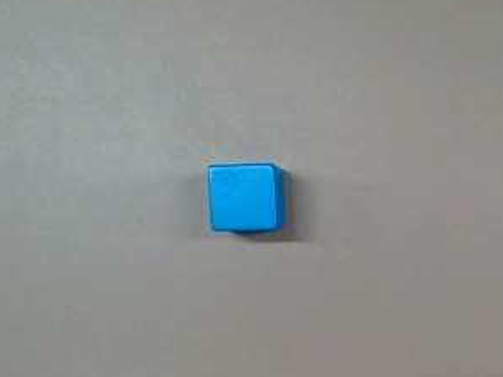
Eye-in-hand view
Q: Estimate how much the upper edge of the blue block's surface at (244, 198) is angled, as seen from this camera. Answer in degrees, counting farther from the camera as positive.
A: 1
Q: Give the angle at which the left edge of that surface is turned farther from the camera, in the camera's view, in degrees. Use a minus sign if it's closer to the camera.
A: 11
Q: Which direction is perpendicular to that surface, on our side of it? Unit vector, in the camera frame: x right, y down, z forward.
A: (-0.18, -0.02, -0.98)
